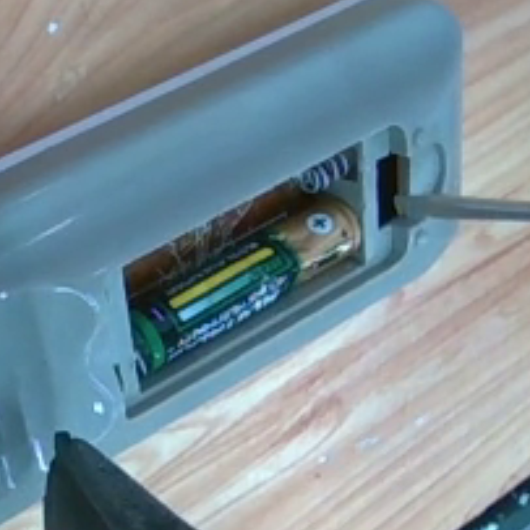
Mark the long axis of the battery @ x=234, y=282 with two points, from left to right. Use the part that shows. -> x=122, y=348 and x=354, y=213
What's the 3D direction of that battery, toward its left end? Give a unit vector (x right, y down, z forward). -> x=-0.68, y=0.41, z=-0.61
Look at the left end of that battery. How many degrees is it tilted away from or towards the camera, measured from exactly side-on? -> Towards by 37°
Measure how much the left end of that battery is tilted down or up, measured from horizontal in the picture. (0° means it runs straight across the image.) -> Down by 30°
